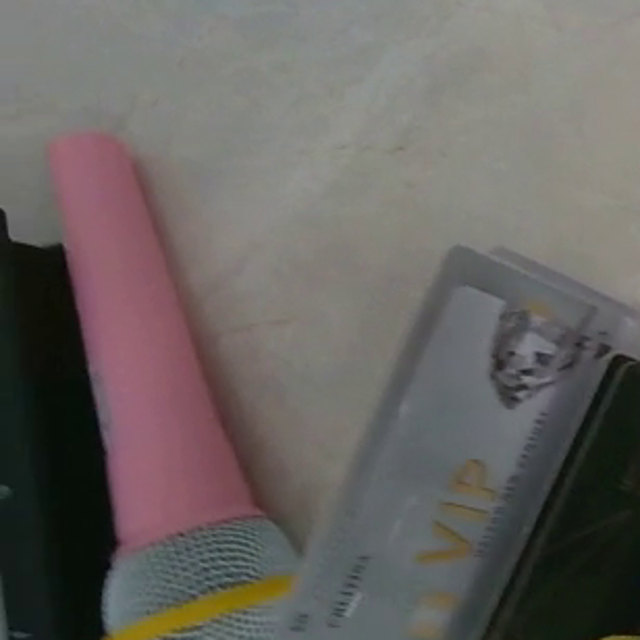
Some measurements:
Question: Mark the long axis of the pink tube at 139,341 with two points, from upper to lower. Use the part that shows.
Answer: 89,134 and 187,535

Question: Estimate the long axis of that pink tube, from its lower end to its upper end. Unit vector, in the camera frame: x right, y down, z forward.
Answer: x=-0.24, y=-0.88, z=0.41

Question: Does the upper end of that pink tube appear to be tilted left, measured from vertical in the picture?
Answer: yes

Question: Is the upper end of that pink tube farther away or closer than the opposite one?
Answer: farther away

